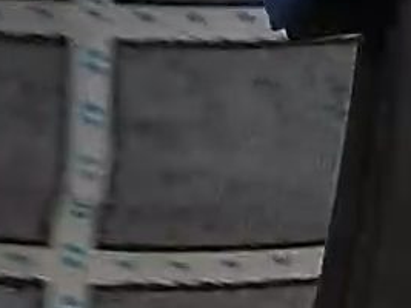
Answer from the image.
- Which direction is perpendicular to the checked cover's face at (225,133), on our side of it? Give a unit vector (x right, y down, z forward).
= (0.24, 0.05, -0.97)
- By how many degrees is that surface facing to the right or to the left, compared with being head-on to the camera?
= right by 15 deg
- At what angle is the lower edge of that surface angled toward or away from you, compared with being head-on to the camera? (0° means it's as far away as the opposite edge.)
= away by 2 deg
